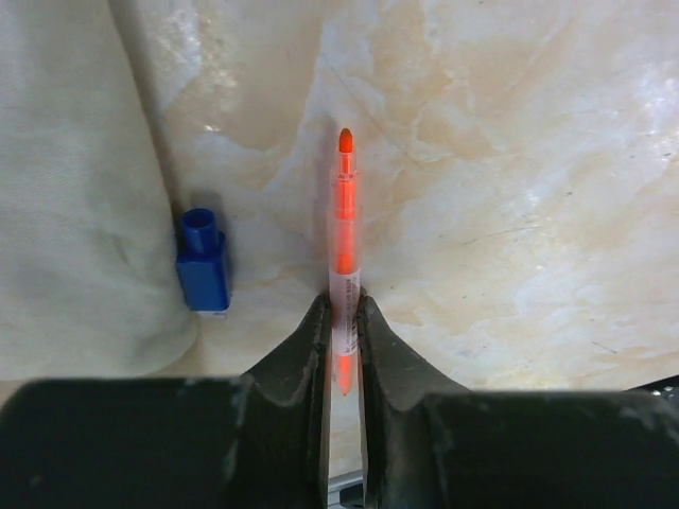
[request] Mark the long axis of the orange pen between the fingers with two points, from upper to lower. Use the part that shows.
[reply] (343,128) and (344,395)
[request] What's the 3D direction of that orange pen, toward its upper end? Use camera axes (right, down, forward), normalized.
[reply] [-0.01, -0.74, -0.68]
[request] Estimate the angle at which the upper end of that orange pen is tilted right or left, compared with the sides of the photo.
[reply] 0 deg.
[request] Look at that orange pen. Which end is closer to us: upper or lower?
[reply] Upper.
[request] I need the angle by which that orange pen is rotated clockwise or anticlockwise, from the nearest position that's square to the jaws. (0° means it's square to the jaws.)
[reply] 1 deg clockwise.
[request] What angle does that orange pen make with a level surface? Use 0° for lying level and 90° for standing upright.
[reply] 3 deg.
